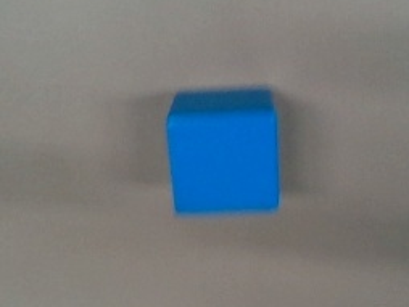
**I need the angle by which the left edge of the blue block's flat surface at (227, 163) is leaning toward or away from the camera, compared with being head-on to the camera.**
2° away from the camera

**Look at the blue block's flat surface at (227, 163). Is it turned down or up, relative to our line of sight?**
down

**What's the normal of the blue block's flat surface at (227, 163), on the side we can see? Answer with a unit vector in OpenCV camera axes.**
[-0.06, 0.31, -0.95]

